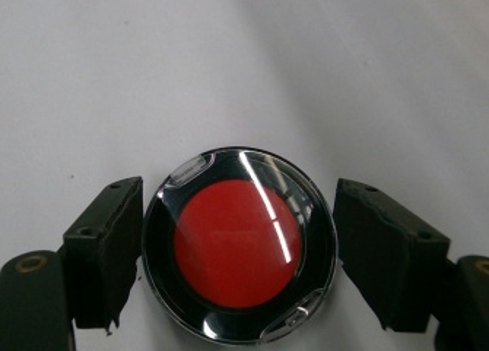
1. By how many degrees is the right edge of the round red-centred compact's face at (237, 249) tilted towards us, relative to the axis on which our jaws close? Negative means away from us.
4
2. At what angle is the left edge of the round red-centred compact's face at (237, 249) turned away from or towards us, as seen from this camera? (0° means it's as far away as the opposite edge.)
towards us by 1 degree
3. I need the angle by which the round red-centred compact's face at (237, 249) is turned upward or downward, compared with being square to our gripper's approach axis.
upward by 35 degrees
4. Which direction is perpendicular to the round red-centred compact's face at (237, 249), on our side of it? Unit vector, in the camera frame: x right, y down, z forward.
[0.05, -0.30, -0.95]
